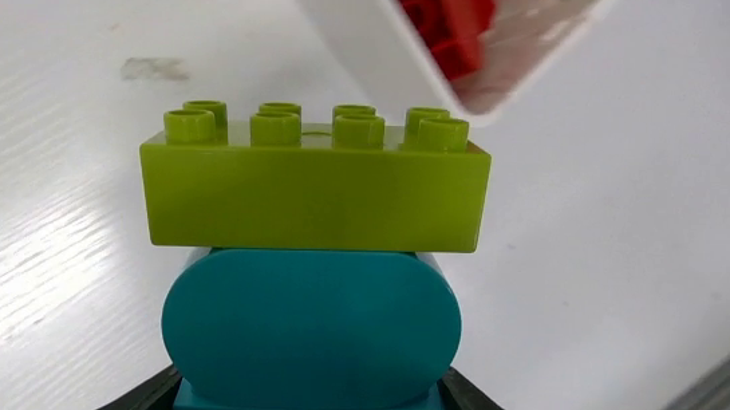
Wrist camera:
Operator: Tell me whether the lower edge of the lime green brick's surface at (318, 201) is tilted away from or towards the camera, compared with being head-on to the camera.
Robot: Away.
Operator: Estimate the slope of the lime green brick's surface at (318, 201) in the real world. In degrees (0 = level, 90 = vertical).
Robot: 21 degrees.
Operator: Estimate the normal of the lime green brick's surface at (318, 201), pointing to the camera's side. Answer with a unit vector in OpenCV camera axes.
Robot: [0.07, 0.27, -0.96]
